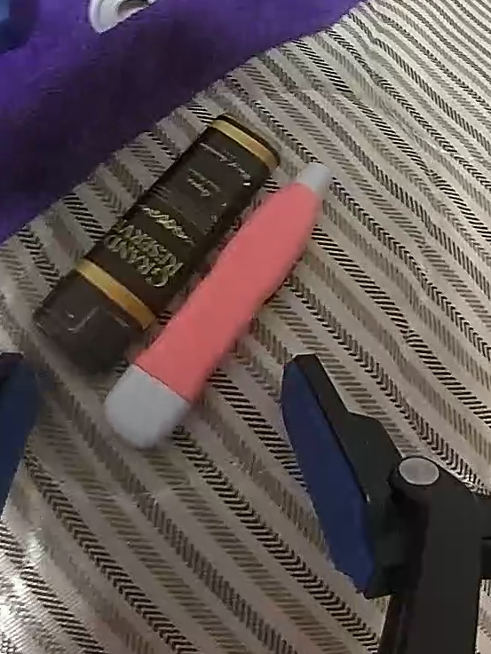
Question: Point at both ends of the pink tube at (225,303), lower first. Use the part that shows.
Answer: (123,438) and (322,164)

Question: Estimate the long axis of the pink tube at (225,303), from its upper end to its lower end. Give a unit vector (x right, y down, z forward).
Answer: (-0.53, 0.77, -0.36)

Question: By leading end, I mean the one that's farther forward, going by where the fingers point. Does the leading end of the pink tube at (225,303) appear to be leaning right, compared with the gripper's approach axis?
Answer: Yes.

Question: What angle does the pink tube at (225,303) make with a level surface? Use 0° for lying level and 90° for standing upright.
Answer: 0°.

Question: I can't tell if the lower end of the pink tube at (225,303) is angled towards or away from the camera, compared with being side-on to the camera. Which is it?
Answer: Towards the camera.

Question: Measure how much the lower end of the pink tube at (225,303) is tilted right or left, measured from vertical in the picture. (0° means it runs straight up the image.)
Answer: 36° left.

